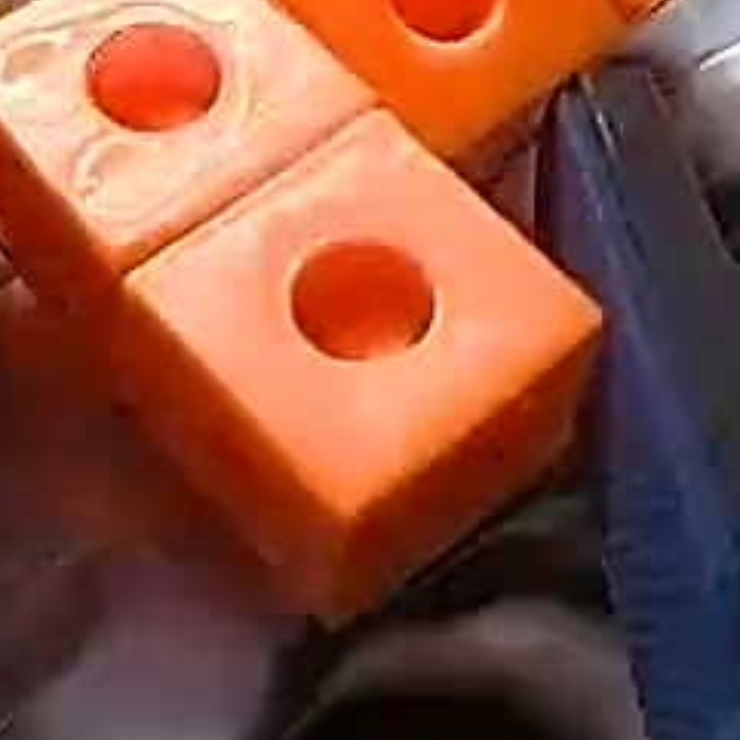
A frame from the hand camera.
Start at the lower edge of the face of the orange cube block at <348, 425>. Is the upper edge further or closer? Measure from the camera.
Further
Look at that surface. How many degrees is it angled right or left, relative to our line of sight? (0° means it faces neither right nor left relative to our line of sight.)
Right by 1°
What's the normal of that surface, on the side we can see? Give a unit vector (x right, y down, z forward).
x=0.03, y=-0.39, z=-0.92
